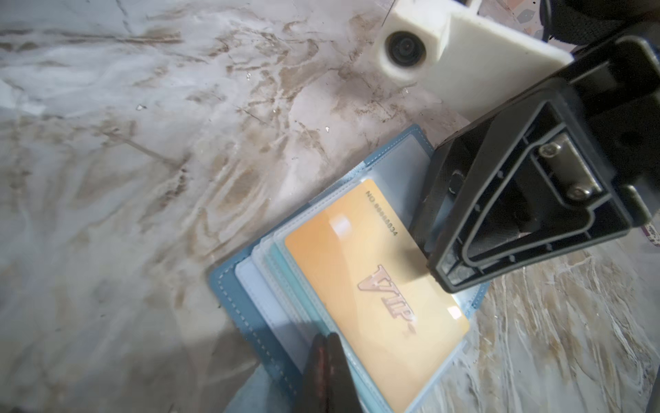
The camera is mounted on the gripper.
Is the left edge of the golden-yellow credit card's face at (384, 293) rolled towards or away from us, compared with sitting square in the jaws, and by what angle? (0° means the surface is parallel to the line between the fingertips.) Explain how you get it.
Normal (right, down, forward): [0.29, -0.32, -0.90]
Line between the fingertips: [1.00, 0.00, 0.03]
Result: 15° towards us
